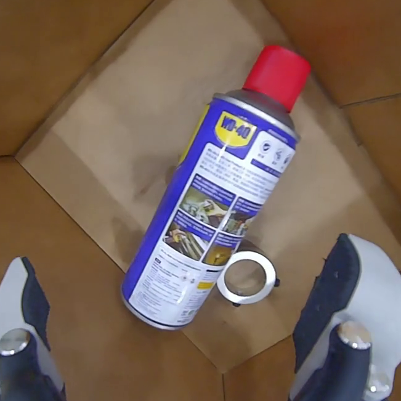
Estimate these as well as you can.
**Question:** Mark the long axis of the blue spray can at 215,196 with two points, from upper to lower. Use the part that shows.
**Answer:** 297,54 and 142,321

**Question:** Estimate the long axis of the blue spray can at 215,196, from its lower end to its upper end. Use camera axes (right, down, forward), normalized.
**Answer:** x=0.48, y=-0.86, z=-0.18

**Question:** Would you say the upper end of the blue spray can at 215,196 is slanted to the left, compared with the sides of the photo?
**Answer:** No.

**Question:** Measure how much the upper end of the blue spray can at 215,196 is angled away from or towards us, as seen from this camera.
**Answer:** 10° towards us.

